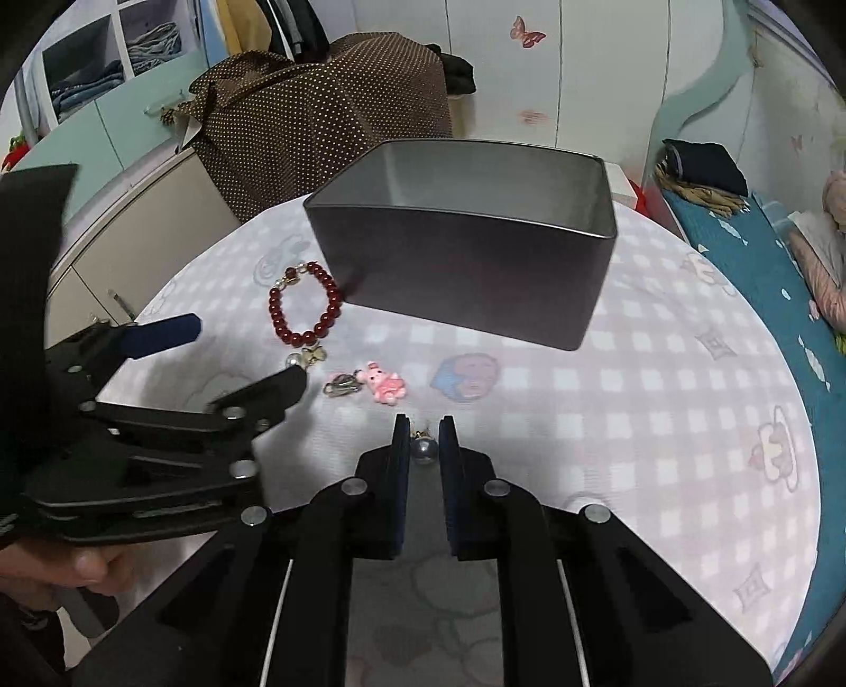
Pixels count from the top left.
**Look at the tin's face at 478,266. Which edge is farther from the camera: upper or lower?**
Lower.

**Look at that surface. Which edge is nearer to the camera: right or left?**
Right.

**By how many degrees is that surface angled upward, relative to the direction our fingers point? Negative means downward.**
-41

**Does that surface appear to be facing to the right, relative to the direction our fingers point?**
No.

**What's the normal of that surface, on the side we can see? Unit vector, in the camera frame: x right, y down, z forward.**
(-0.37, 0.77, -0.52)

